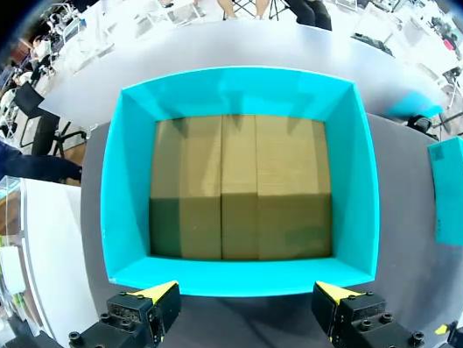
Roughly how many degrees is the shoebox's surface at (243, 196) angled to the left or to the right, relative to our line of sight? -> 1° to the left.
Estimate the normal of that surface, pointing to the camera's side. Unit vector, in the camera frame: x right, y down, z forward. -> (-0.07, -0.22, -0.97)
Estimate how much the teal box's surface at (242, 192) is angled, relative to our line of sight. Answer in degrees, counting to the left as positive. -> 1
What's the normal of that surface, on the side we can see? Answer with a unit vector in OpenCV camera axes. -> (-0.07, -0.21, -0.97)
